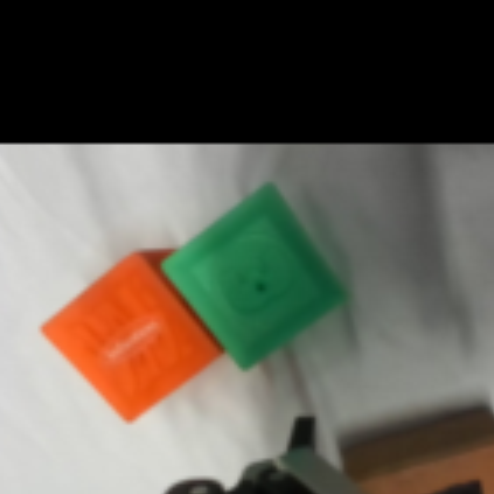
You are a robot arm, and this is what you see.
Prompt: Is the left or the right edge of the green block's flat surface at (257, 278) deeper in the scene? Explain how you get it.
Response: Normal (right, down, forward): [-0.21, 0.00, -0.98]
Result: Left.

